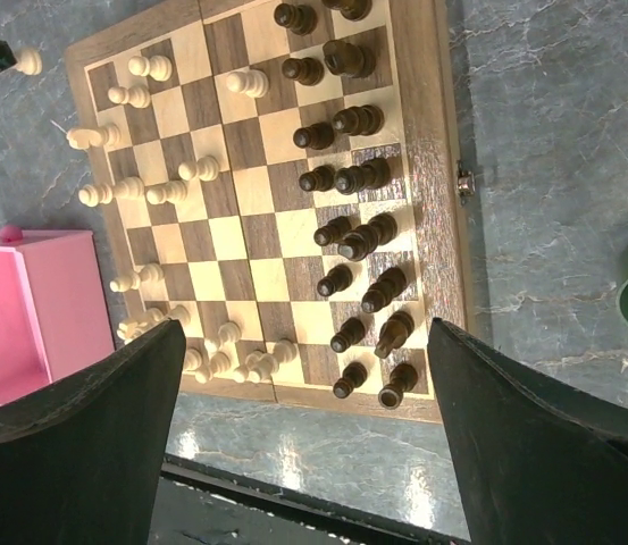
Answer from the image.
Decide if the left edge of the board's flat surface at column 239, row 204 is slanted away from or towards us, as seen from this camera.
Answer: Away
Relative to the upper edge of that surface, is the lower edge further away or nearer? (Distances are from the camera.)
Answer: Further away
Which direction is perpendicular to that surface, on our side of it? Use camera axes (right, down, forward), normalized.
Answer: [-0.47, 0.27, -0.84]
